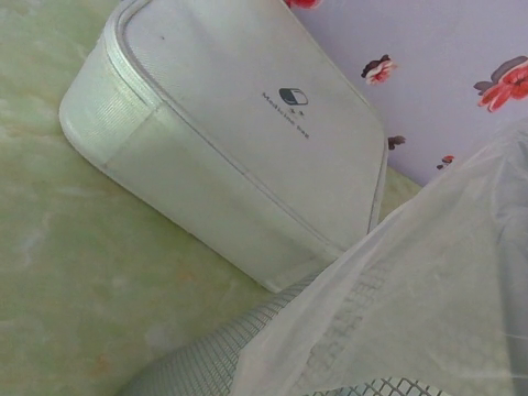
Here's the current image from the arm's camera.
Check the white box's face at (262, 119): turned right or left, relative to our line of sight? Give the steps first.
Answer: Normal (right, down, forward): (0.63, -0.40, -0.67)
Result: Right
